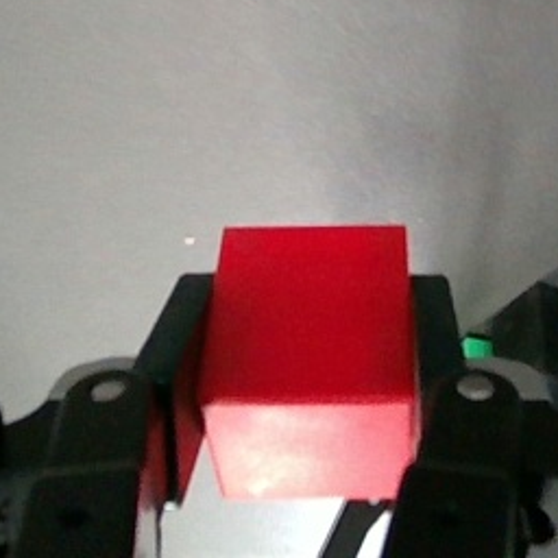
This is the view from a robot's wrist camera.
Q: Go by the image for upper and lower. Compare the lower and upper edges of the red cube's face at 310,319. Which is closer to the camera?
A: Lower.
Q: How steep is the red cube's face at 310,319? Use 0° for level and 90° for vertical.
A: 89°.
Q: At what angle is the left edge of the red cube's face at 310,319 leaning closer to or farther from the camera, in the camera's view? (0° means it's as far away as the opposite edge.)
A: Farther by 2°.
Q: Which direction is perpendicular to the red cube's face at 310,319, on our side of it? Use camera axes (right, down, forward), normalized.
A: (-0.06, -0.55, -0.83)
